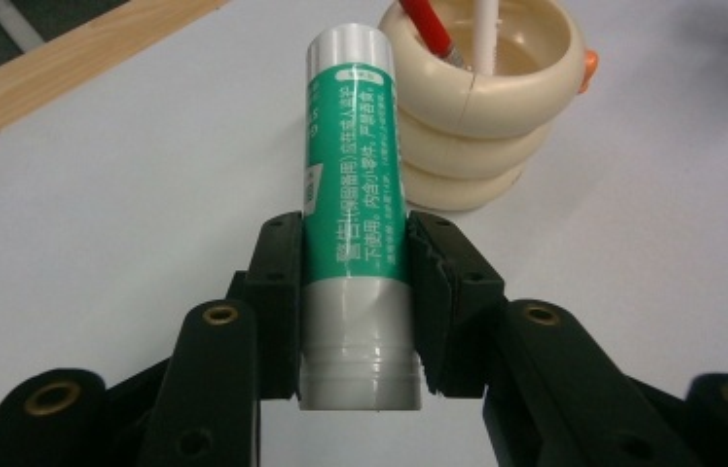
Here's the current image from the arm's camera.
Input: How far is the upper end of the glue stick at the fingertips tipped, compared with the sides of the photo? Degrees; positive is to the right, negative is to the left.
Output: -3
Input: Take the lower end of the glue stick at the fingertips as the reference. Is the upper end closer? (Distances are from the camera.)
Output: no
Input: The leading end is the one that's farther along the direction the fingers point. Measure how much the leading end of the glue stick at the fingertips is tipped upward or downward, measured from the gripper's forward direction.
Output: upward by 46°
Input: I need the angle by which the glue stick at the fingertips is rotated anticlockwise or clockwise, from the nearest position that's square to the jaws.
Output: anticlockwise by 1°
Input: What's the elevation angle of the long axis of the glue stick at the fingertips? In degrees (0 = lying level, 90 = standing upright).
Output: 4°
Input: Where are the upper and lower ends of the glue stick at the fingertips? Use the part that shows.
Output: (345, 24) and (365, 410)
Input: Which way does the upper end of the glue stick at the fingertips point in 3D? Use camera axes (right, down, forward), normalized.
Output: (-0.05, -0.90, 0.42)
